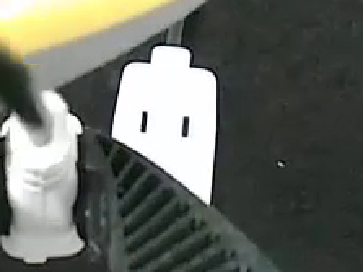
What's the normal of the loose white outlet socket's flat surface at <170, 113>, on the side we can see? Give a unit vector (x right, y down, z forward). [0.07, -0.27, -0.96]
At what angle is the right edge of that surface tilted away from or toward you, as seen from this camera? Away from me by 3 deg.
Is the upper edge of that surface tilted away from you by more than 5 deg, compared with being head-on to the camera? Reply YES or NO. YES
